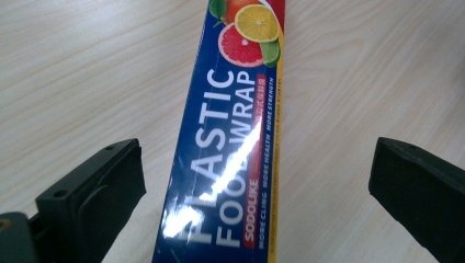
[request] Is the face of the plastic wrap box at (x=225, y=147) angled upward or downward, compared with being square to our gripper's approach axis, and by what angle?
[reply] 41 degrees up
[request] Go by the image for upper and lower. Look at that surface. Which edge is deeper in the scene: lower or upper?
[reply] Upper
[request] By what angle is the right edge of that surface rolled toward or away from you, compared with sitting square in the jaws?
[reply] 6 degrees away
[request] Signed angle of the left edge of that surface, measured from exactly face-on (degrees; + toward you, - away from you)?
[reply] 4
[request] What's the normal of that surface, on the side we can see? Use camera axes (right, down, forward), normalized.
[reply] [0.10, -0.39, -0.91]
